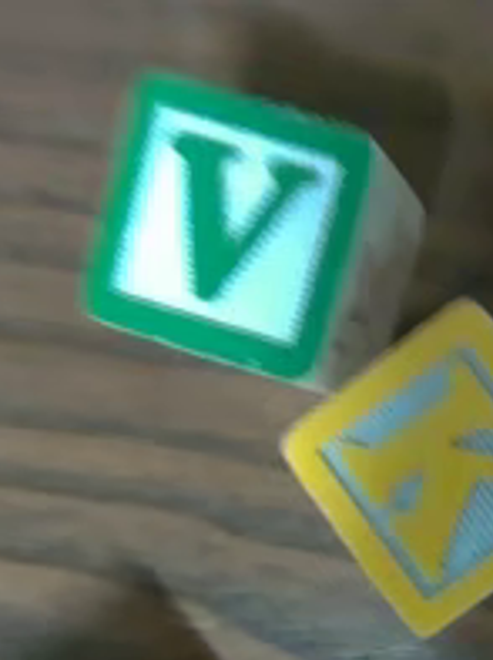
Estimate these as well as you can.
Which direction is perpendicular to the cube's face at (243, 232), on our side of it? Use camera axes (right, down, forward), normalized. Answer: [-0.31, -0.14, -0.94]
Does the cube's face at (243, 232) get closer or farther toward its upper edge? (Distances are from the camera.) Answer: Farther
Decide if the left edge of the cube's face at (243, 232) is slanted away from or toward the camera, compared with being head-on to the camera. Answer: Away
